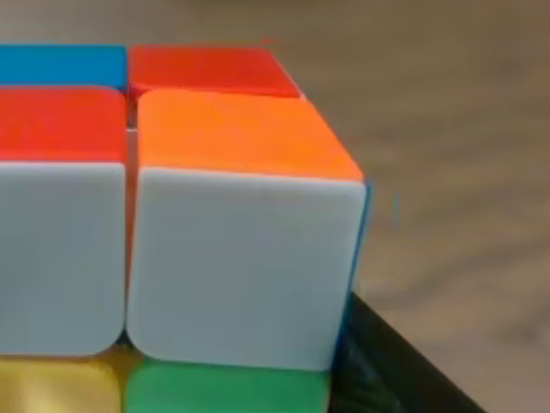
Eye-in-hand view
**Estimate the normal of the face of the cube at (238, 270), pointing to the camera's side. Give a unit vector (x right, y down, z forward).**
(0.21, 0.45, -0.87)

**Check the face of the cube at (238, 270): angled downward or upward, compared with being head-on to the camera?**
Down.

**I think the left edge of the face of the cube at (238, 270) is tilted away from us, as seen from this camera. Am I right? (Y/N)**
N

